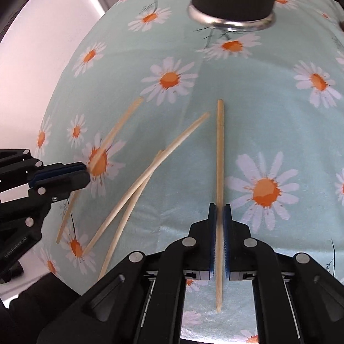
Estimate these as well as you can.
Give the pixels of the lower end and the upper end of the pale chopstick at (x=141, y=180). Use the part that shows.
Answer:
(x=83, y=254) and (x=208, y=112)
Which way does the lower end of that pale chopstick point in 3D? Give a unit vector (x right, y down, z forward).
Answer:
[-0.69, 0.71, 0.12]
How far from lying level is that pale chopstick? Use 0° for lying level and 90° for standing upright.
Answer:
1 degree
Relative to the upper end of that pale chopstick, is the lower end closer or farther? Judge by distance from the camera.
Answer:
farther
